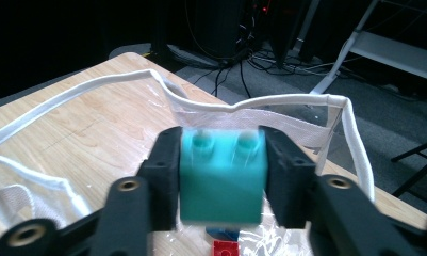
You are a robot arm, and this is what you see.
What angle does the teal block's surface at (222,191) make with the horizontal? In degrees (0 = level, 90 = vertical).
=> 56°.
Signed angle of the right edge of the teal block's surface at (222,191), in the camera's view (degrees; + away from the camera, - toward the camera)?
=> 2
